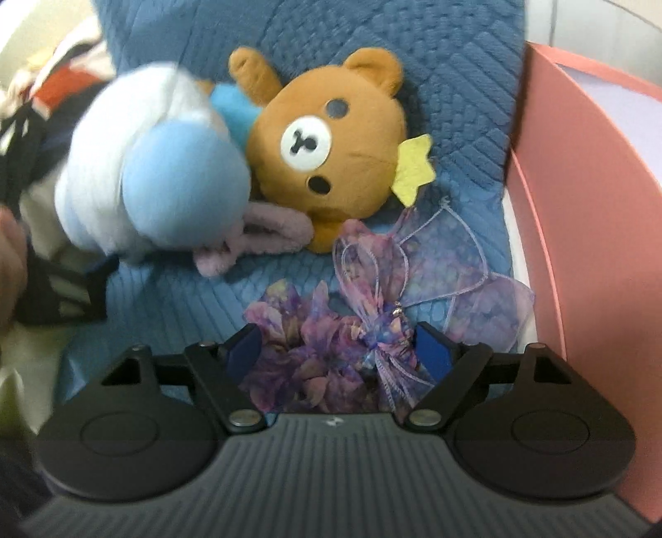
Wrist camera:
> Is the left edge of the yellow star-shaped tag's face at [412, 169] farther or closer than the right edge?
Farther.
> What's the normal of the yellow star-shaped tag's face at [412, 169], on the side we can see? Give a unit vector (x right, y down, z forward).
[-0.52, 0.18, -0.83]
